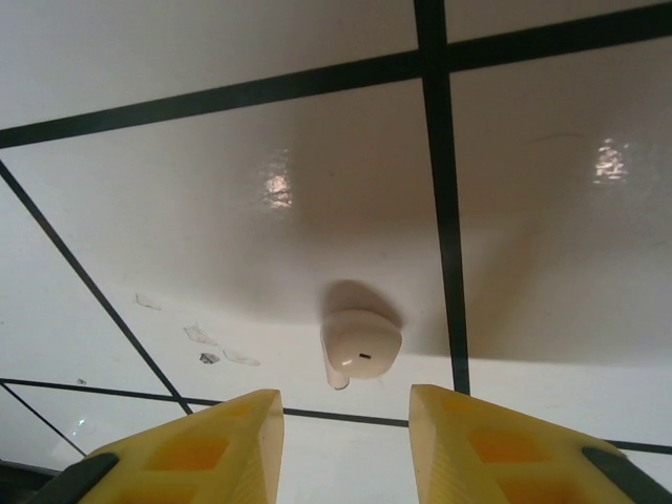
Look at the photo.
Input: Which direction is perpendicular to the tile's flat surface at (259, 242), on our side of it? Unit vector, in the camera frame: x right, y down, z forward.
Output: (-0.24, 0.62, -0.75)
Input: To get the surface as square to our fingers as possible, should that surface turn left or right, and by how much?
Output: Turn it 14° right
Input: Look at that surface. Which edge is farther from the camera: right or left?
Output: Left
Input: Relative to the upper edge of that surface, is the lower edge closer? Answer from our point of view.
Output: No
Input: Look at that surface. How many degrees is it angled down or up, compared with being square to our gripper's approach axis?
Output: 13° down
